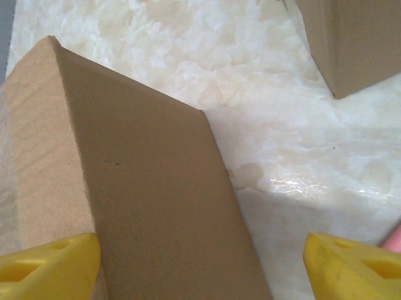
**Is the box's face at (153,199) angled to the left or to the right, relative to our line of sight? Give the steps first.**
Normal (right, down, forward): (0.82, -0.41, -0.40)
Result: to the right

